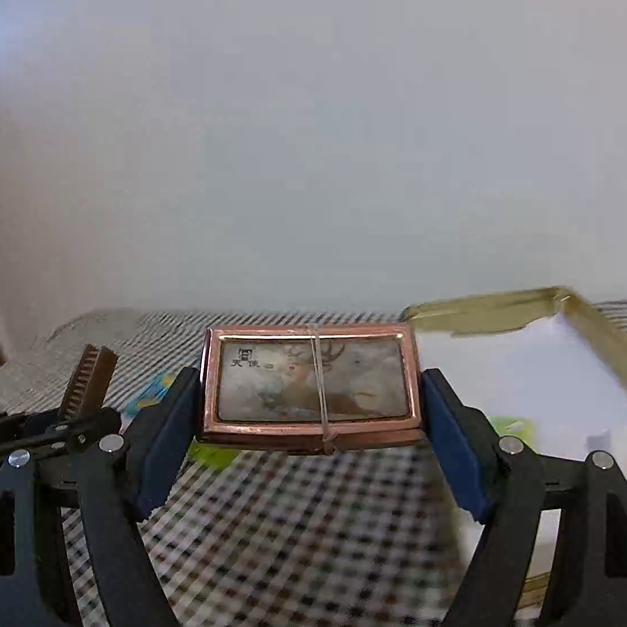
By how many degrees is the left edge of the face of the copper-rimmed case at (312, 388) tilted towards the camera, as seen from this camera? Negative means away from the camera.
0
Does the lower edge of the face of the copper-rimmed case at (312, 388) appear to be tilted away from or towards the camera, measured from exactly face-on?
towards
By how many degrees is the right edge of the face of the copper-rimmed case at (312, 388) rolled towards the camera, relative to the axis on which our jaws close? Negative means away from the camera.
1
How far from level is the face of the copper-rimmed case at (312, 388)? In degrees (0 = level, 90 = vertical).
37 degrees
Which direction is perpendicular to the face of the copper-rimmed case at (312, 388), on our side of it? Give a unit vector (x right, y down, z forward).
[0.00, -0.47, -0.88]
